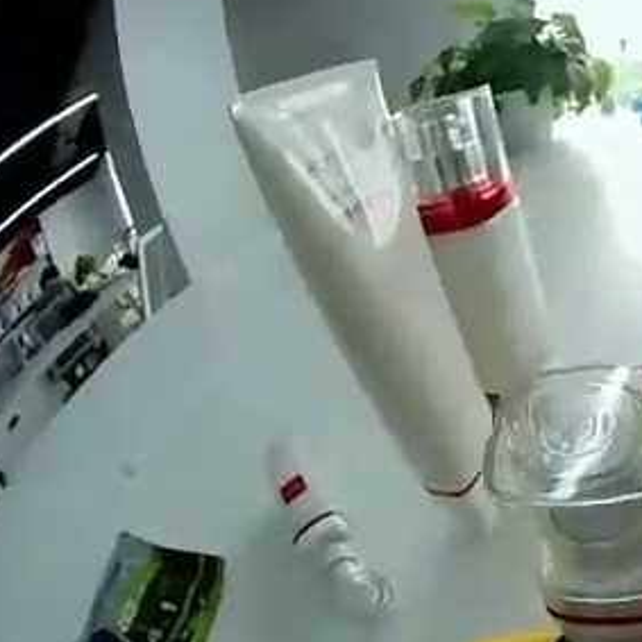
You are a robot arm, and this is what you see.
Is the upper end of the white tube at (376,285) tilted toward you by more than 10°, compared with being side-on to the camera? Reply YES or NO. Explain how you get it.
Ends: upper (303,66); lower (479,497)
Axis, lower to upper (right, down, forward): [-0.45, -0.85, -0.28]
Result: YES
